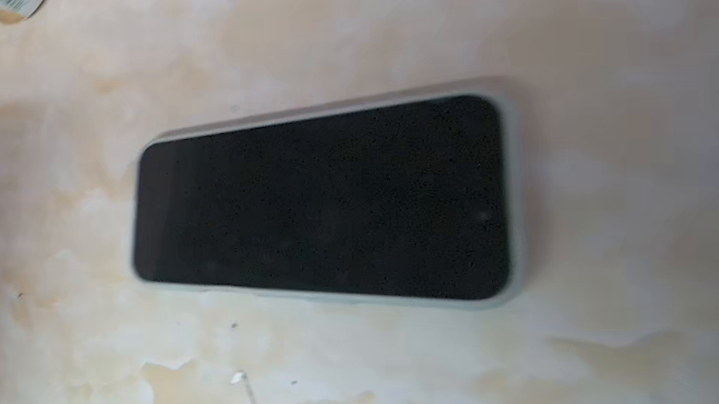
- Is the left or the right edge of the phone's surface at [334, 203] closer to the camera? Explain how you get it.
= Normal (right, down, forward): x=-0.21, y=-0.21, z=-0.95
Result: The right edge
